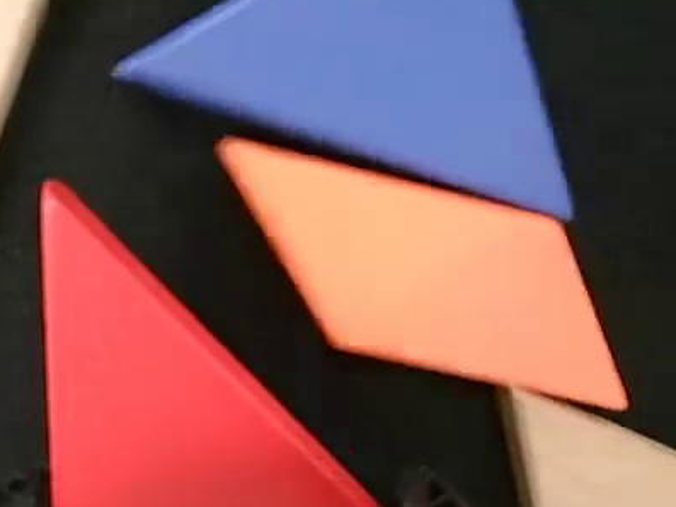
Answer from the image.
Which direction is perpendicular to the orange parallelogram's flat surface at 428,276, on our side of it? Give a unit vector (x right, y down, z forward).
(0.25, 0.27, -0.93)
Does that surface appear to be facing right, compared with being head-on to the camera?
Yes.
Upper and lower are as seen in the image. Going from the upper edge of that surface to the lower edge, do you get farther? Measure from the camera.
Yes.
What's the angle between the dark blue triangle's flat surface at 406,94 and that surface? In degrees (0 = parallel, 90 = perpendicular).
2 deg.
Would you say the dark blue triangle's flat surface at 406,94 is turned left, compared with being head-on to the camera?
No.
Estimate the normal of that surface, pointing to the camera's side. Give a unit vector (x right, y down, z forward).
(0.23, 0.30, -0.92)
